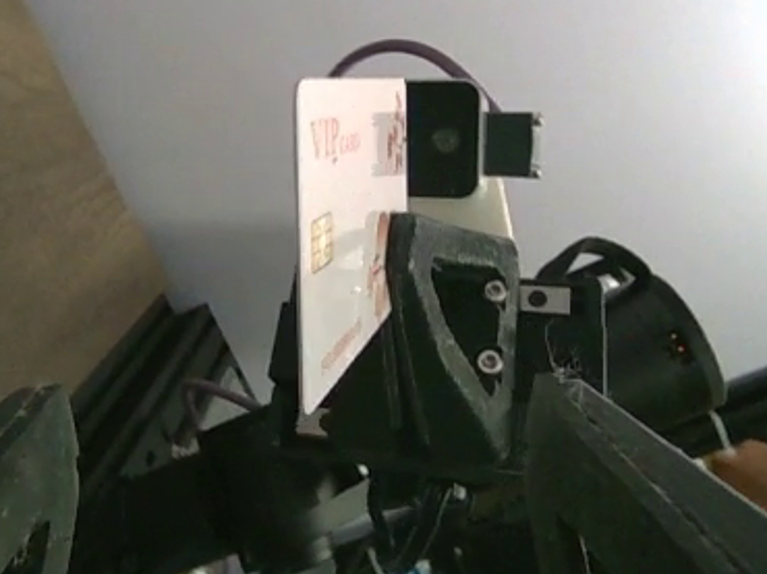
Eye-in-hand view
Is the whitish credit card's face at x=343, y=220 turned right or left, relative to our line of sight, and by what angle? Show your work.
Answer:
Normal (right, down, forward): x=0.97, y=0.06, z=-0.23
Result: 74 deg right.
